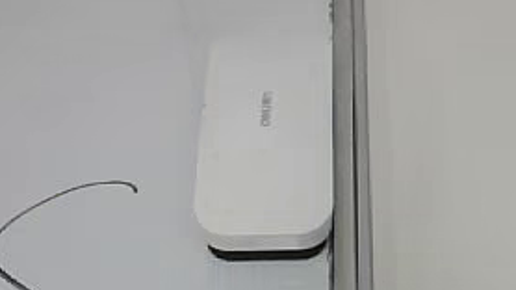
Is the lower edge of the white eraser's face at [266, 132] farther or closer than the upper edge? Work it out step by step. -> Normal (right, down, forward): [-0.07, -0.74, -0.67]
Result: closer
